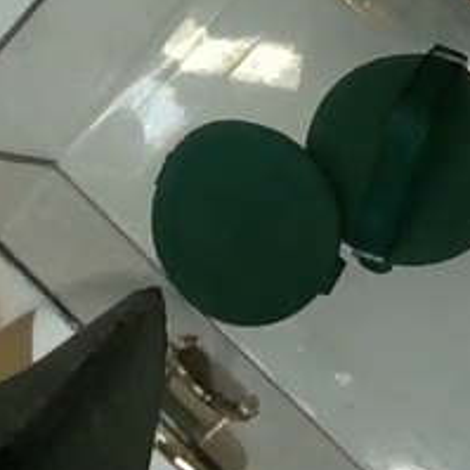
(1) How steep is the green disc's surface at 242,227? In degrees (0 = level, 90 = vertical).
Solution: 5°
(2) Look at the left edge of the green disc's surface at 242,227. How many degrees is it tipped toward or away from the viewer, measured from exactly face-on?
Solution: 18° away from the viewer
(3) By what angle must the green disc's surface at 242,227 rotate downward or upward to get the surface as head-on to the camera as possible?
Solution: turn it 2° upward
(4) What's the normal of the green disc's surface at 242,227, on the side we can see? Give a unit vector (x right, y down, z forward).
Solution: [-0.32, 0.04, -0.95]
